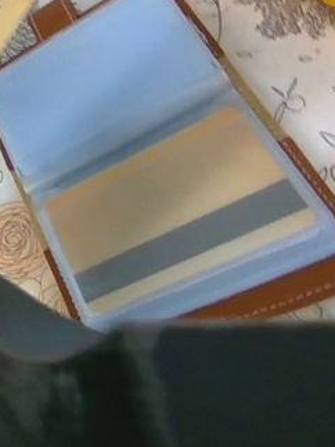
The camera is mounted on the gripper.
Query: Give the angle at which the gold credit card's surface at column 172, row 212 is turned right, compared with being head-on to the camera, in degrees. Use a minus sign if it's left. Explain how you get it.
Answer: Normal (right, down, forward): x=-0.19, y=-0.25, z=-0.95
Result: -11
